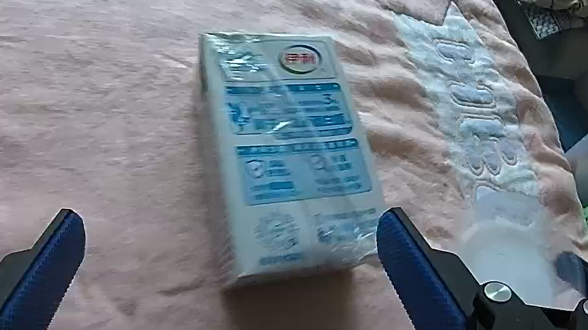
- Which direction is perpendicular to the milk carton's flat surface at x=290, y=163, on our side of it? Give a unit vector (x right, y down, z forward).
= [0.32, -0.40, -0.86]
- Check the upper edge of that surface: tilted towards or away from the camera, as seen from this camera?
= Away
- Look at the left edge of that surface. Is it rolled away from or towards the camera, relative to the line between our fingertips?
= Towards
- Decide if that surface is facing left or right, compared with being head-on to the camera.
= Right
